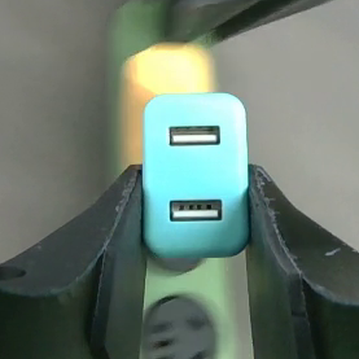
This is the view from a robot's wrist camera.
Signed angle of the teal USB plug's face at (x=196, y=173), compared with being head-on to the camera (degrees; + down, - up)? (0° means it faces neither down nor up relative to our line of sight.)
-1

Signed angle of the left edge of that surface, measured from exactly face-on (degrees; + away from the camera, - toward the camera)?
-2

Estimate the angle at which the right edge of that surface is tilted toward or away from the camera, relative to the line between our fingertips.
2 degrees away

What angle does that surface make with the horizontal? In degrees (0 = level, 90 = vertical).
17 degrees

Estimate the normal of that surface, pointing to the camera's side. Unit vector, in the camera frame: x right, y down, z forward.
[-0.01, 0.00, -1.00]

